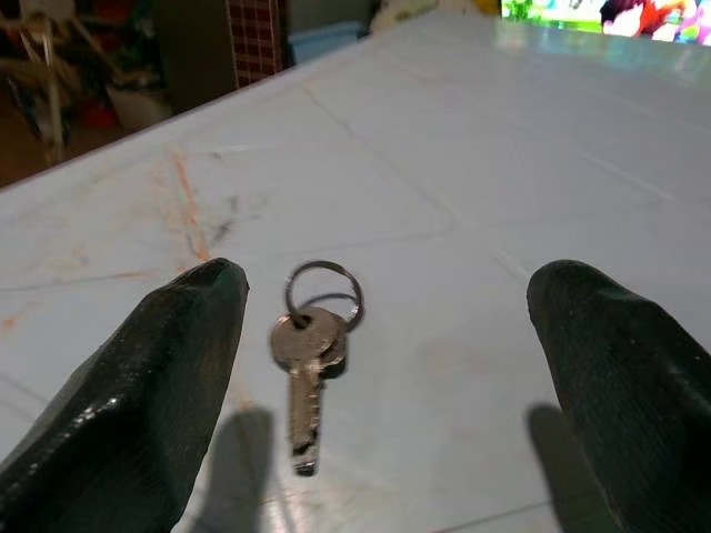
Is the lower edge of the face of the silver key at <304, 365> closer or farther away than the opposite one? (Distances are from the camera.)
closer

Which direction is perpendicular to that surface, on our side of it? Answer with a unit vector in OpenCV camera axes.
x=-0.04, y=-0.74, z=-0.67

